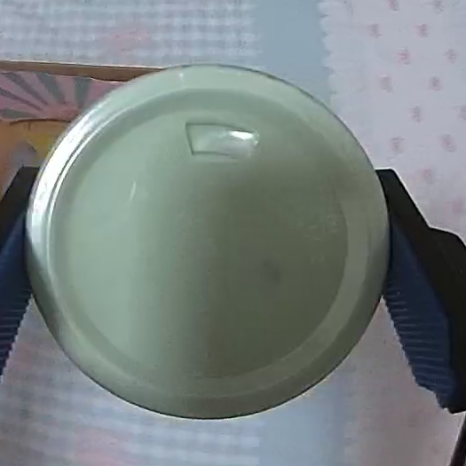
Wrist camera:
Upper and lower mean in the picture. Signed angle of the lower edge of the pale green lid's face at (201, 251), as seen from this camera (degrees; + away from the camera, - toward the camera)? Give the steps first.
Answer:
Normal (right, down, forward): [0.05, 0.05, -1.00]
Result: 5
